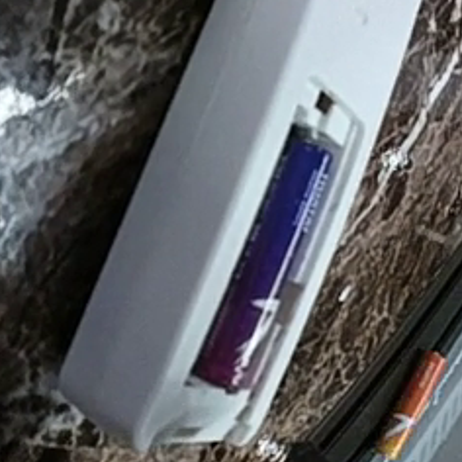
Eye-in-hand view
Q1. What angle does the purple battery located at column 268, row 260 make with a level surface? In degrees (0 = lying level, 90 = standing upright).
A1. 2°

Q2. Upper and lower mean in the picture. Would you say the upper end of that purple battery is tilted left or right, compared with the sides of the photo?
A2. Right

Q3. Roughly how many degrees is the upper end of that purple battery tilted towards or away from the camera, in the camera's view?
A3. Away by 3°

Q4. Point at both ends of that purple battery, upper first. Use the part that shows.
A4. column 317, row 133 and column 216, row 386

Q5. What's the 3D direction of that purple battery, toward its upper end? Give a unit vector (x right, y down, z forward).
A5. x=0.37, y=-0.93, z=0.07

